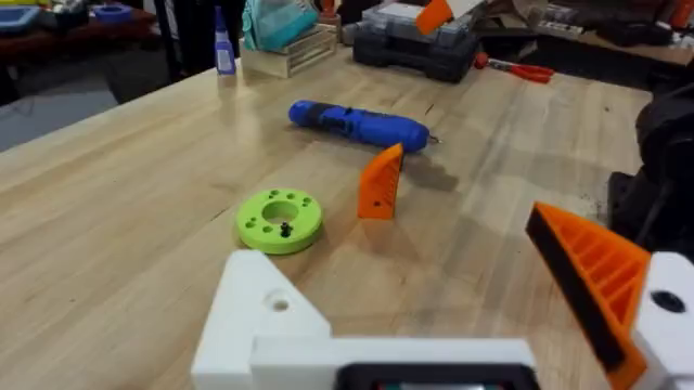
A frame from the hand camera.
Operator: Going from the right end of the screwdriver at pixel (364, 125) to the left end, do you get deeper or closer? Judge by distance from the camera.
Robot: Deeper
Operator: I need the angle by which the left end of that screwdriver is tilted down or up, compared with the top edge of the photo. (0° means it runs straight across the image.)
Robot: 12° up
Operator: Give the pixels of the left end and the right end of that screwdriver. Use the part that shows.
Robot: (289, 110) and (439, 141)
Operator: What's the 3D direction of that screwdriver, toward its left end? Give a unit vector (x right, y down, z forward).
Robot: (-0.92, -0.24, 0.30)
